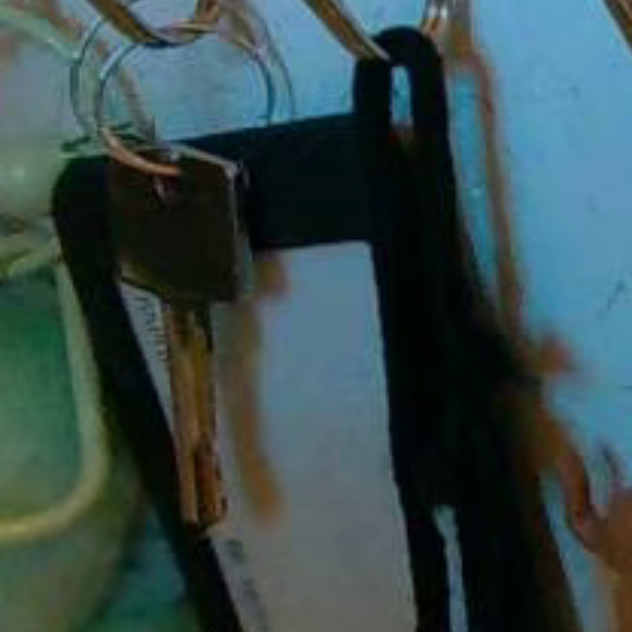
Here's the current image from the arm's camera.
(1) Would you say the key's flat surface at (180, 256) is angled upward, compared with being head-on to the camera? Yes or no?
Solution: no
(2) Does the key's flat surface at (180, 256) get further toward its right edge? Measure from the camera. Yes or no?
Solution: no
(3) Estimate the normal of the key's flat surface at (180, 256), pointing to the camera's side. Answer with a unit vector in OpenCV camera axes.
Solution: (-0.72, 0.37, -0.59)
